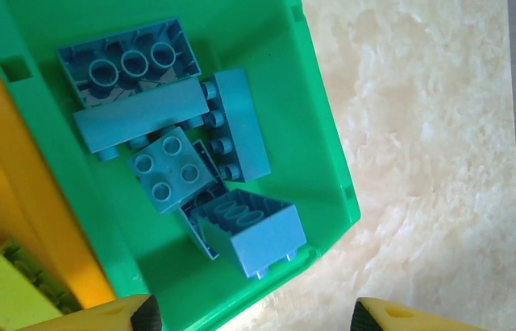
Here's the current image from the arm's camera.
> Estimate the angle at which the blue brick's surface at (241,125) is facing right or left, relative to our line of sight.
Right by 27 degrees.
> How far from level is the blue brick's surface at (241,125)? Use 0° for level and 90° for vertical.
1 degree.
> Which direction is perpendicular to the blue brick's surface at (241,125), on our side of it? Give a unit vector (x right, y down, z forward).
x=0.49, y=0.00, z=-0.87
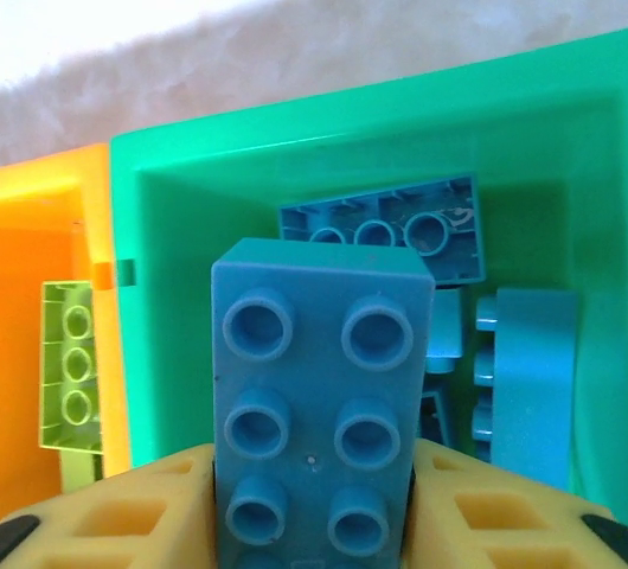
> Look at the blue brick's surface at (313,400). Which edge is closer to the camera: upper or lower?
Upper.
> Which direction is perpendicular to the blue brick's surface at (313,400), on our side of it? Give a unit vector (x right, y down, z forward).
x=-0.07, y=0.24, z=-0.97
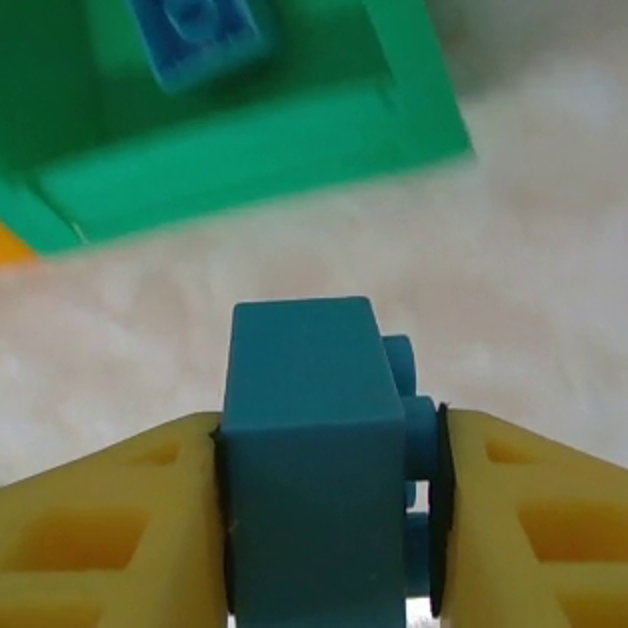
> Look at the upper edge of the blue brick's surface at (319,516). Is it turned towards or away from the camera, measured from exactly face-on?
Towards.
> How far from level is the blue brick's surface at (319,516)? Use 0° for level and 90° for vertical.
25 degrees.
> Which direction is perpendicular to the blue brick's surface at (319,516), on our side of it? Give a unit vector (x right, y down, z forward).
x=0.05, y=0.36, z=-0.93
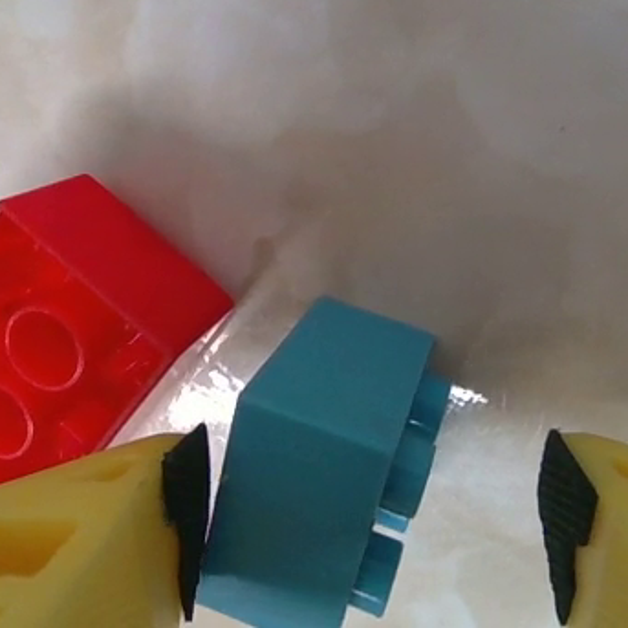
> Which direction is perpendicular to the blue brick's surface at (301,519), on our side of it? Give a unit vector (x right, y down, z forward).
x=-0.23, y=0.33, z=-0.91
